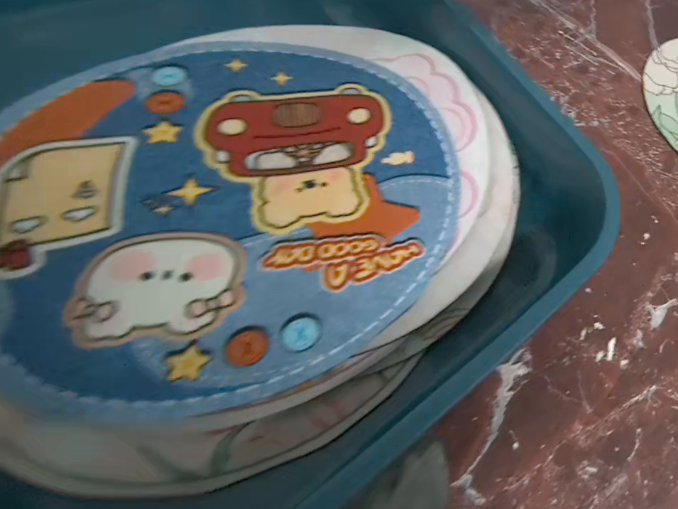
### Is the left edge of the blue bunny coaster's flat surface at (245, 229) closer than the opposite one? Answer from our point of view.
No.

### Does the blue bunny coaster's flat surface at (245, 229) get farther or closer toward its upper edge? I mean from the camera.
Farther.

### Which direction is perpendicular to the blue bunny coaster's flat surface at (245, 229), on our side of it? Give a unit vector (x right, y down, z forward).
x=-0.15, y=-0.43, z=-0.89

